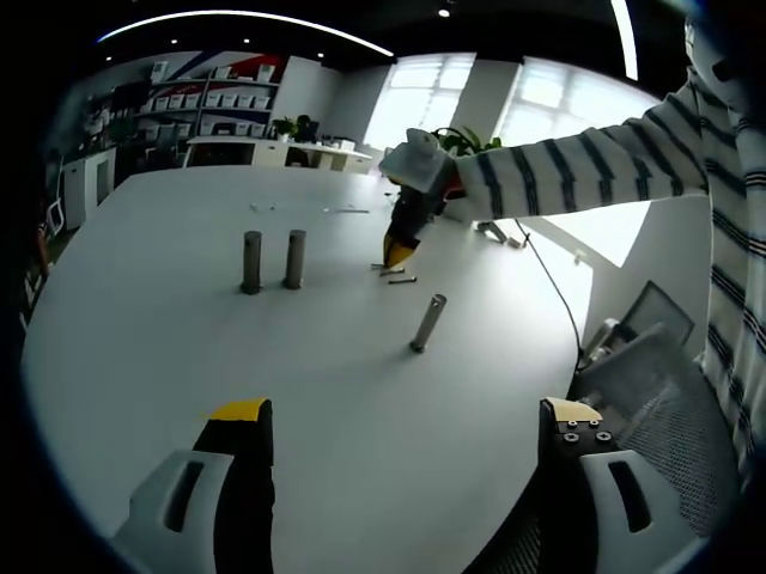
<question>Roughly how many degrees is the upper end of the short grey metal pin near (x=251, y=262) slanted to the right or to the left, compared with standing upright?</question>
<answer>1 degree to the right</answer>
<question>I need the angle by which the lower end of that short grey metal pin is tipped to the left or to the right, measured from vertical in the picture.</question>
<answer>2 degrees to the left</answer>
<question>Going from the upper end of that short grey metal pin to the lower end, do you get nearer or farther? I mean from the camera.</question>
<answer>farther</answer>
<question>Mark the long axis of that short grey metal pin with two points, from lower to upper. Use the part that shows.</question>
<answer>(x=251, y=293) and (x=253, y=231)</answer>
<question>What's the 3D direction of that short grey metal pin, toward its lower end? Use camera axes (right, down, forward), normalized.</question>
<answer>(-0.28, 0.83, 0.48)</answer>
